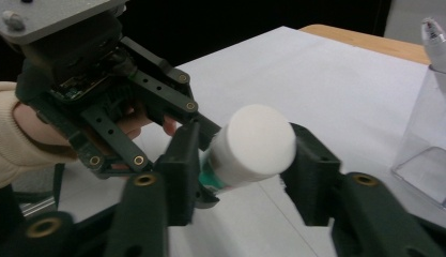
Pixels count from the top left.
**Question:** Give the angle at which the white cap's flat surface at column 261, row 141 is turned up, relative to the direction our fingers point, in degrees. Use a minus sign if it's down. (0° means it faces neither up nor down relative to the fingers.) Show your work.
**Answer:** Normal (right, down, forward): x=0.19, y=-0.43, z=-0.89
Fingers: x=-0.02, y=-0.31, z=0.95
Result: 44

